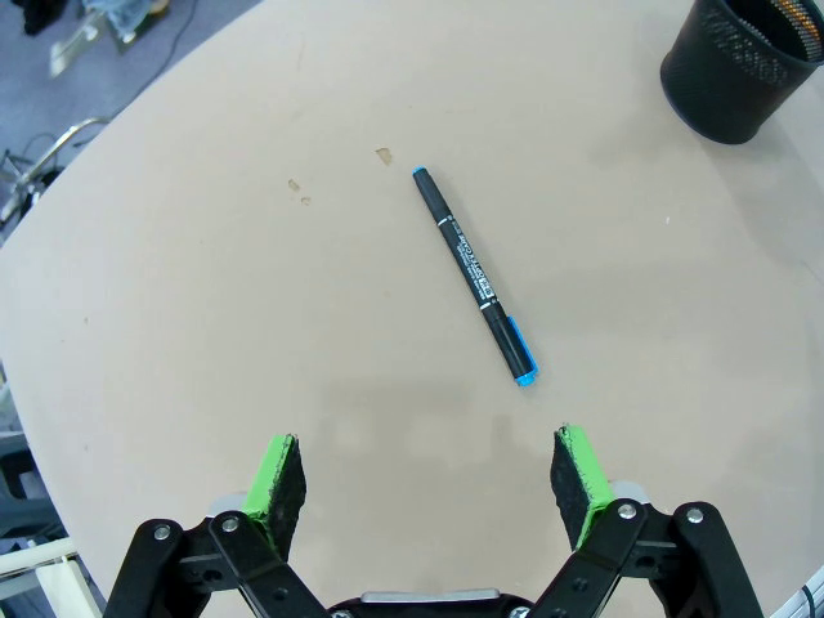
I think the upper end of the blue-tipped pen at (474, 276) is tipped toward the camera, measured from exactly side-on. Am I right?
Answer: No
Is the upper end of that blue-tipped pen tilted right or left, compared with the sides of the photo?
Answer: Left
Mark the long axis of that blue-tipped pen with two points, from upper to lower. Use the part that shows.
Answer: (415, 169) and (530, 384)
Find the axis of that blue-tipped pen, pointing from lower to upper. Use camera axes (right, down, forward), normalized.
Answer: [-0.44, -0.88, 0.17]
